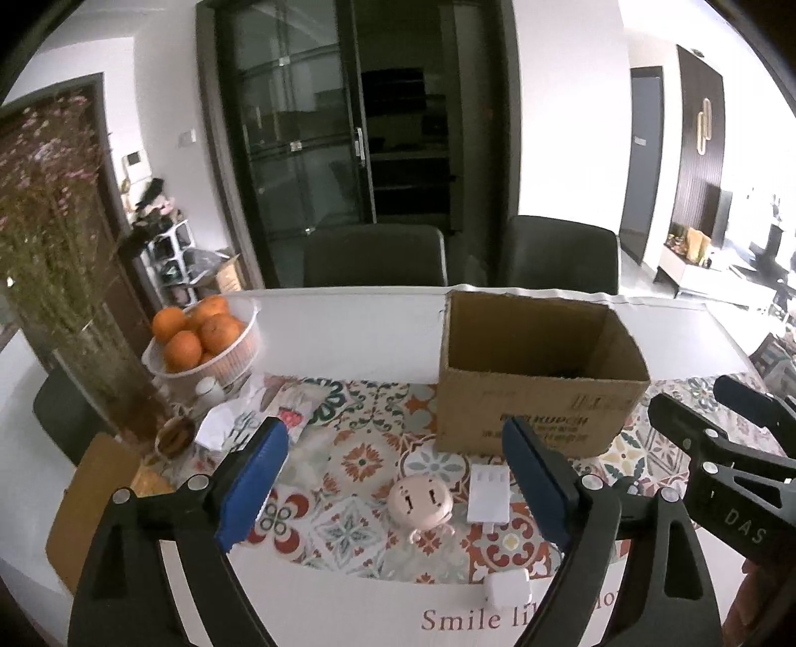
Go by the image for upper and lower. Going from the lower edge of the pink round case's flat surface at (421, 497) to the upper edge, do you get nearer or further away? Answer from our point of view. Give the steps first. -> Normal (right, down, forward): [-0.07, -0.85, -0.52]
Result: further away
